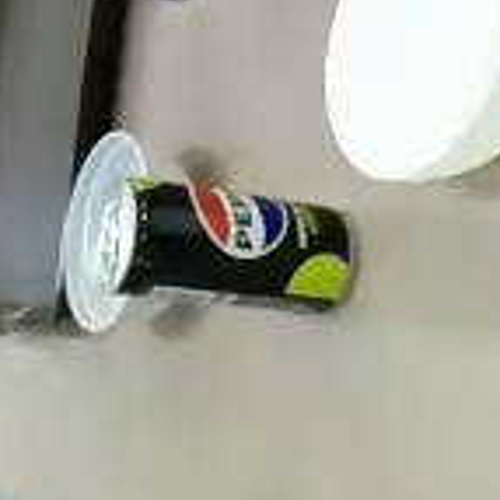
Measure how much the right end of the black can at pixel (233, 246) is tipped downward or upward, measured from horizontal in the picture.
9 degrees downward
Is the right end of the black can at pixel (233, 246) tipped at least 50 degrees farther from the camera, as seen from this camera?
No
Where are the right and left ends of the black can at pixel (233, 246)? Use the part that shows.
(354, 267) and (111, 227)
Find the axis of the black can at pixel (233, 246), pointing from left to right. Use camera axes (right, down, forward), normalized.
[0.87, 0.15, 0.47]
